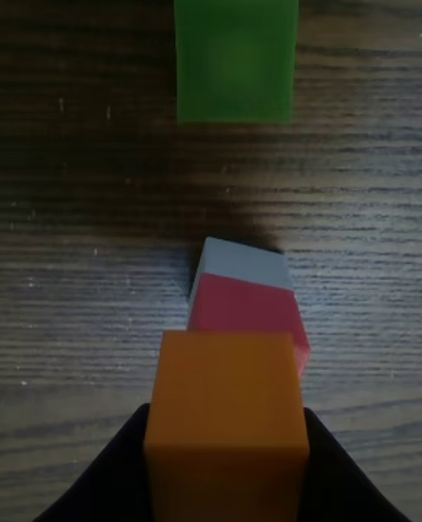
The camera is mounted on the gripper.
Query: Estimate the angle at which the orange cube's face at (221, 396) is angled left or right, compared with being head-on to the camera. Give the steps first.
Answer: Normal (right, down, forward): [0.02, -0.83, -0.56]
Result: 2° right.
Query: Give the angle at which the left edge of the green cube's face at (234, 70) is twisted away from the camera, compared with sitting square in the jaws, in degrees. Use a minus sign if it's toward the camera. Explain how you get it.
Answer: Normal (right, down, forward): [0.00, 0.40, -0.92]
Line between the fingertips: [1.00, 0.01, -0.08]
Result: -5
